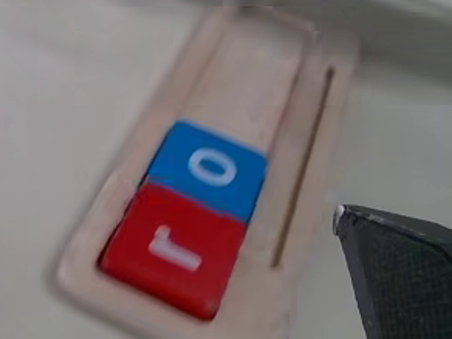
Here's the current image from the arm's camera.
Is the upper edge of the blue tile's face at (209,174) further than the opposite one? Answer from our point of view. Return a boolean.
True
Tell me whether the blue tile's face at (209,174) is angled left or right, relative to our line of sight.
Right
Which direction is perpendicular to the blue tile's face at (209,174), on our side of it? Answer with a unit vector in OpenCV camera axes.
x=0.34, y=-0.67, z=-0.66
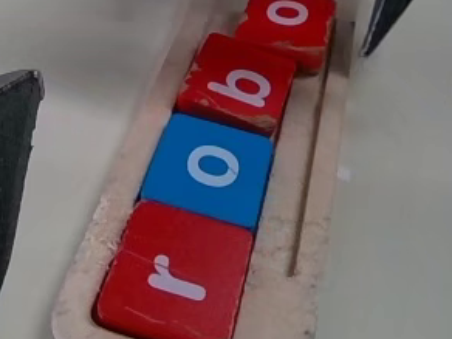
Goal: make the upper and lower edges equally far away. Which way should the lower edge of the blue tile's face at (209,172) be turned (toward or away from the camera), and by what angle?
Turn it away from the camera by 37°
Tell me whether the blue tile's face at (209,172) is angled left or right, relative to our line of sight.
Right
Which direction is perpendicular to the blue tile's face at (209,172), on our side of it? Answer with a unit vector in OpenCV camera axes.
x=0.16, y=-0.60, z=-0.78
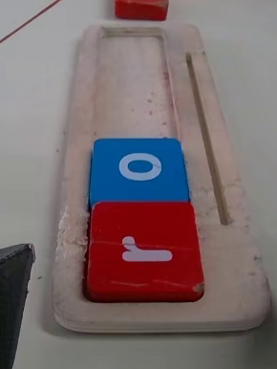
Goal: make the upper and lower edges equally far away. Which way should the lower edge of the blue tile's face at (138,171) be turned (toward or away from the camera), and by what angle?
Turn it away from the camera by 47°
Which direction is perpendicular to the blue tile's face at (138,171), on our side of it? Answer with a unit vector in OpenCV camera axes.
x=0.04, y=-0.70, z=-0.71
